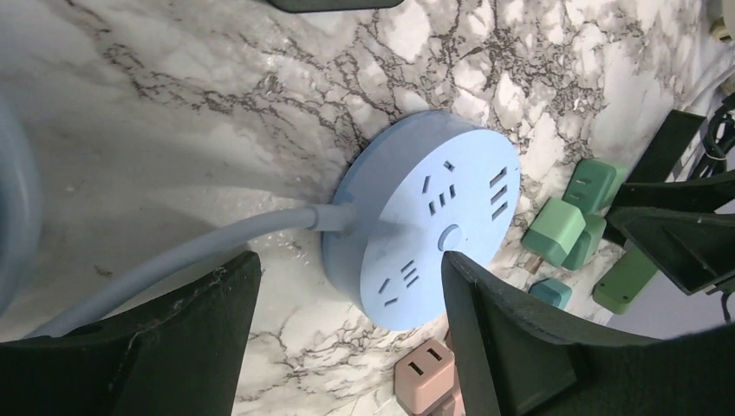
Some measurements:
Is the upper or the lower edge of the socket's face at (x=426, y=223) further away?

lower

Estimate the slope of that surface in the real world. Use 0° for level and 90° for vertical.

0 degrees

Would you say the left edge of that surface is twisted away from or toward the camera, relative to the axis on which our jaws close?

toward

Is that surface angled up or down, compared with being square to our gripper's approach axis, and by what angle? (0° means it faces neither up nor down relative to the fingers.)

17 degrees up

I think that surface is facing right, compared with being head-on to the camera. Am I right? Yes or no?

yes

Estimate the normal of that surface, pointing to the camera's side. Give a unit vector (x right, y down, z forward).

[0.59, 0.43, -0.68]

